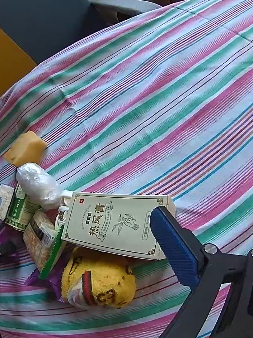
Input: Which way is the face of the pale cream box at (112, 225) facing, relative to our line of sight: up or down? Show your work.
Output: Normal (right, down, forward): x=-0.37, y=-0.41, z=-0.83
Result: up
